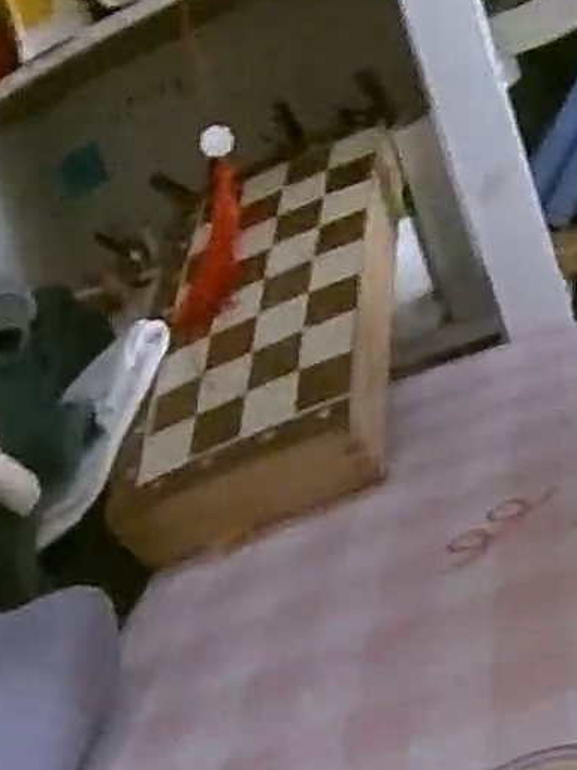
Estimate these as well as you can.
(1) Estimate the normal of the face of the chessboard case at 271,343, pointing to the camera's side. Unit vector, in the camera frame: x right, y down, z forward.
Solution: (-0.47, -0.65, -0.59)
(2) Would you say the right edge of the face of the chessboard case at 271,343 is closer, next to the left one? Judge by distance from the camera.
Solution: yes
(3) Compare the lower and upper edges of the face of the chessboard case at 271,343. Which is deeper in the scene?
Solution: the upper edge
